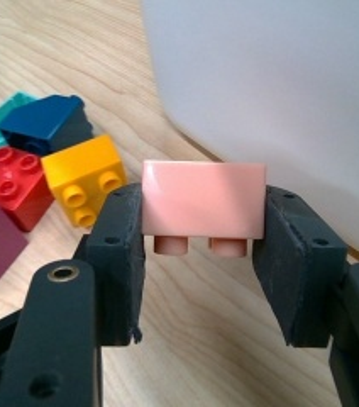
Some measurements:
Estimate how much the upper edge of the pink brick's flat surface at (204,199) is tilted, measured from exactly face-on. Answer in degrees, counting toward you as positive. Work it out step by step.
Normal (right, down, forward): x=-0.05, y=0.01, z=-1.00
Result: 0
